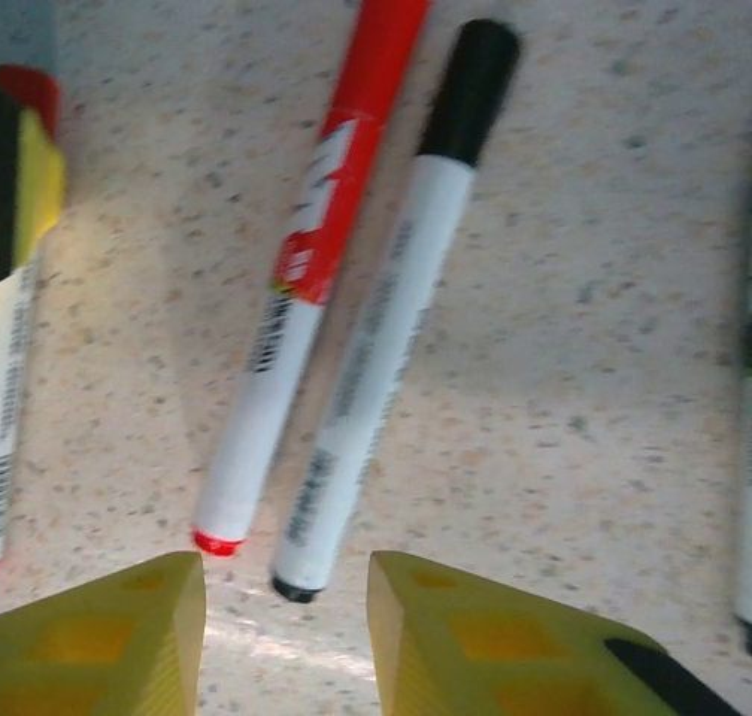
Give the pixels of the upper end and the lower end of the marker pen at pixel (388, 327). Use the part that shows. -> (494, 20) and (291, 600)
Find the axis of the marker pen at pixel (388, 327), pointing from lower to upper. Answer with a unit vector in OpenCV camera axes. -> x=0.33, y=-0.94, z=-0.07
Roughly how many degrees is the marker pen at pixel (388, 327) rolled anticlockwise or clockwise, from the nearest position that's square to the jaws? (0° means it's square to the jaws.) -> clockwise by 20°
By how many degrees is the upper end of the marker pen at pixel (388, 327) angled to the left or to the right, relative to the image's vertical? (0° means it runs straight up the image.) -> right by 19°
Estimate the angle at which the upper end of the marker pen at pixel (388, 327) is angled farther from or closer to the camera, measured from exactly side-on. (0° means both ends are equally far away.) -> closer by 1°
